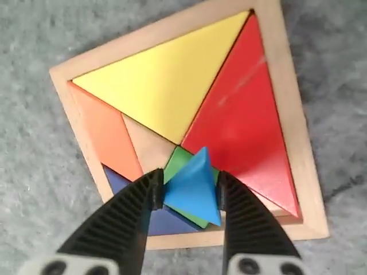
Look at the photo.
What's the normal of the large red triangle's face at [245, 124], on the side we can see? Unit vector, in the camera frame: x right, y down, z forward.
x=-0.33, y=0.35, z=-0.88
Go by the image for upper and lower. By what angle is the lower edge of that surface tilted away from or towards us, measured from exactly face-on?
Away by 18 deg
